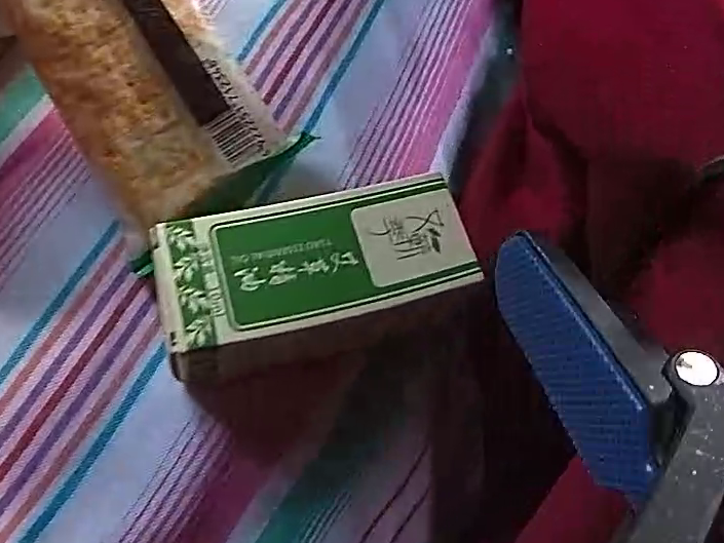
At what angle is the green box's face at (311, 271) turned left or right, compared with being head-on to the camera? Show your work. Normal (right, down, forward): (0.22, -0.36, -0.91)
Result: right by 9°
